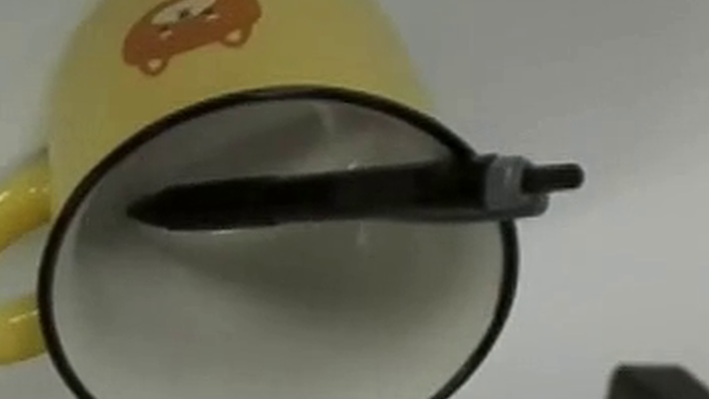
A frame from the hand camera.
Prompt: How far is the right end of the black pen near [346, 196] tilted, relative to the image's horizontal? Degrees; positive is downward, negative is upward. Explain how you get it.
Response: Ends: right [583, 181]; left [127, 210]
Result: -4

